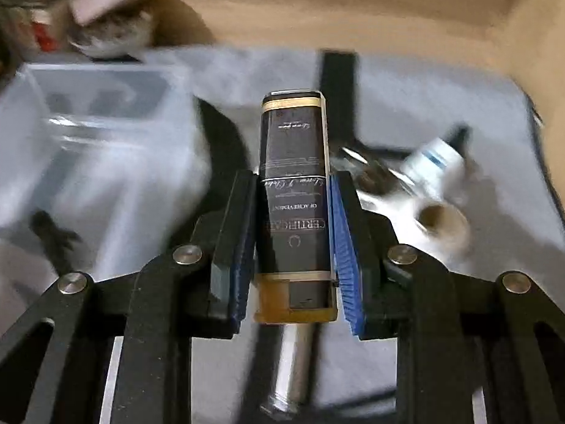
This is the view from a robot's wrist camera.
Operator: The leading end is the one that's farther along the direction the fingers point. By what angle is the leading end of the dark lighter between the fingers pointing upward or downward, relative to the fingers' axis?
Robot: up by 44 degrees
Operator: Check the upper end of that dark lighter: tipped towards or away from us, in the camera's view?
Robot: away
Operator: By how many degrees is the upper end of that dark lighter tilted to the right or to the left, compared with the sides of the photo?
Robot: right by 1 degree
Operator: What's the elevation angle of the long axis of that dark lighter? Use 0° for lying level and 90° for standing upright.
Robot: 20 degrees
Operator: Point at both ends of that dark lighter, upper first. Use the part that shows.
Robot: (297, 90) and (293, 324)
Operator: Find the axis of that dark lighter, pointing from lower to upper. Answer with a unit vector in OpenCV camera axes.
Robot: (0.03, -0.97, 0.22)
